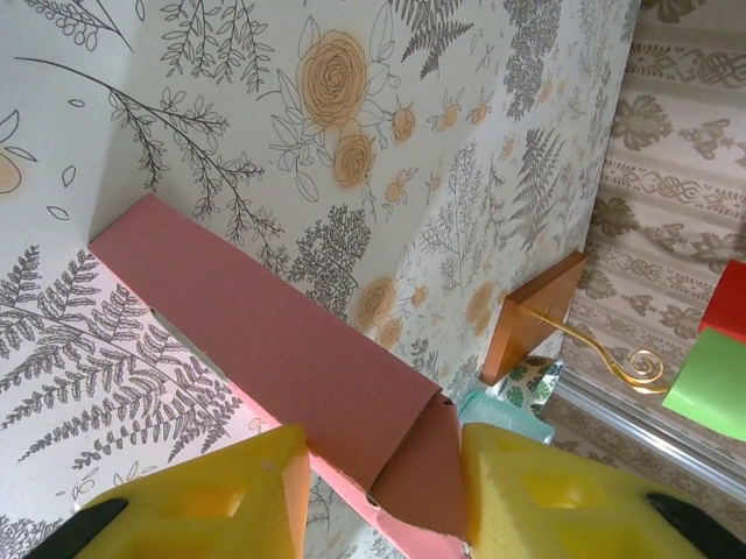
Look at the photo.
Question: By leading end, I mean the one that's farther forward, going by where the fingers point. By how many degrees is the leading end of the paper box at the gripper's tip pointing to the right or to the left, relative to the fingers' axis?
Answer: 49° to the left.

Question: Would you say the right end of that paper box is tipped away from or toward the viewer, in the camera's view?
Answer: Toward the viewer.

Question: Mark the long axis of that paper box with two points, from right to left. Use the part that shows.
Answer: (x=482, y=523) and (x=122, y=215)

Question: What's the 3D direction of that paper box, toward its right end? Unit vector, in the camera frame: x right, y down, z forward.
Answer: [0.73, 0.47, -0.49]

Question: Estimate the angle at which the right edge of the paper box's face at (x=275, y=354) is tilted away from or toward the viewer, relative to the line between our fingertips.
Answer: 12° toward the viewer.

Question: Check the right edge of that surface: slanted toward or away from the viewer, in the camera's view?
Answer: Toward the viewer.

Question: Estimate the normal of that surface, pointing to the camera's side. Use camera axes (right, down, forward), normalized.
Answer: [-0.23, -0.54, -0.81]

